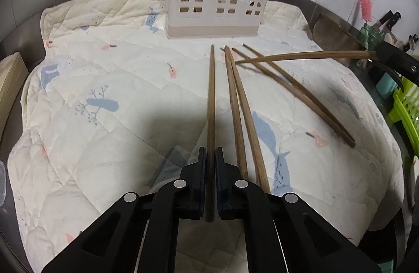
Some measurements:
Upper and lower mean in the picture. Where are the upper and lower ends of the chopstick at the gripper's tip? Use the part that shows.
(212, 44) and (209, 222)
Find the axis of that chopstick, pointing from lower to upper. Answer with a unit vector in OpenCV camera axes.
x=0.02, y=-0.84, z=0.54
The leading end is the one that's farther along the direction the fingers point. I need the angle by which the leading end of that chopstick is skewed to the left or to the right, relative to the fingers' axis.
1 degree right
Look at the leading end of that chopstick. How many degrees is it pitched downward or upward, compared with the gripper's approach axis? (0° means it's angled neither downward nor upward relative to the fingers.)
33 degrees up
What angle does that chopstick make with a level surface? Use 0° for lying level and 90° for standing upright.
3 degrees
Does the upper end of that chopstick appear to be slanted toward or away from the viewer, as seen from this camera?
Away
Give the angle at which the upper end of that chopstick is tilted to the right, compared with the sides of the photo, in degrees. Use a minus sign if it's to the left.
1
